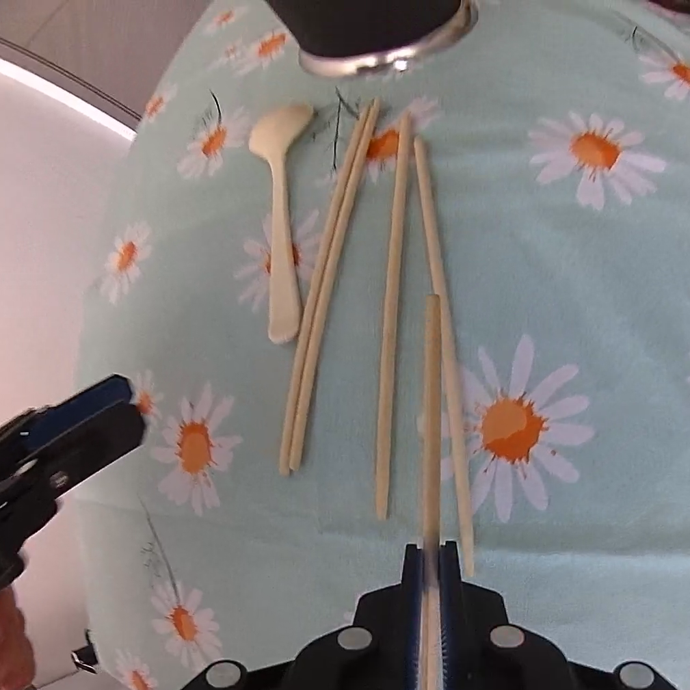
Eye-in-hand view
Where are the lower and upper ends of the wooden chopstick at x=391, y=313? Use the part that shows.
x=381, y=520 and x=408, y=111
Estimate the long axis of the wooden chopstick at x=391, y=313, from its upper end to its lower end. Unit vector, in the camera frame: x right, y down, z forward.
(-0.06, 0.98, -0.21)
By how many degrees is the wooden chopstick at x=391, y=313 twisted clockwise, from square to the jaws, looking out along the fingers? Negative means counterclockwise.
2
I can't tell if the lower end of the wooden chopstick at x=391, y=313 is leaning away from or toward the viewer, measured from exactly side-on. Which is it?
toward
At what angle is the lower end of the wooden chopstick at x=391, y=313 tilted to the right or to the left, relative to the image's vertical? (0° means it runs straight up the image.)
left by 4 deg
